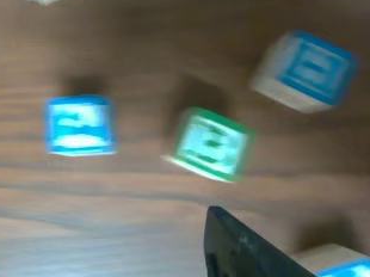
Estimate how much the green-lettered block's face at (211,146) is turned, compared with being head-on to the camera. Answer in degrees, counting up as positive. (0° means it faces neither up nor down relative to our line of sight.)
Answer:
3
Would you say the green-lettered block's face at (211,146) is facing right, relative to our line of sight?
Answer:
yes
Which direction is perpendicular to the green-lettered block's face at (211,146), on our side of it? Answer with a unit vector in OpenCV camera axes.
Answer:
[0.16, -0.07, -0.98]
